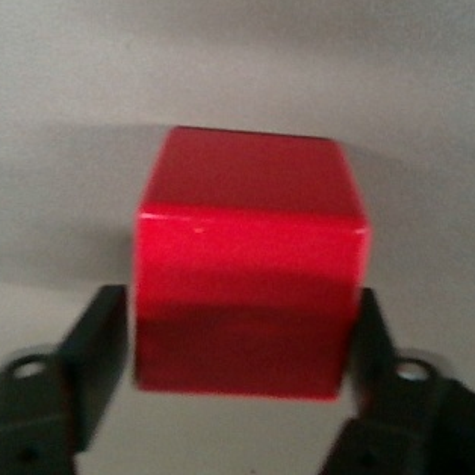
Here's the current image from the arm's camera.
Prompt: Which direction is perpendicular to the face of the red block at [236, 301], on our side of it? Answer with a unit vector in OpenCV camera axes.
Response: [-0.03, 0.49, -0.87]

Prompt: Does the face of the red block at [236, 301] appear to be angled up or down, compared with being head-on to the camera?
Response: Down

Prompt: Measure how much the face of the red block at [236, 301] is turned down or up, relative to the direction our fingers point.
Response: Down by 13 degrees

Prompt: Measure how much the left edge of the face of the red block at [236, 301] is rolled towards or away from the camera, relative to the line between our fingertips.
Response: Towards by 1 degree

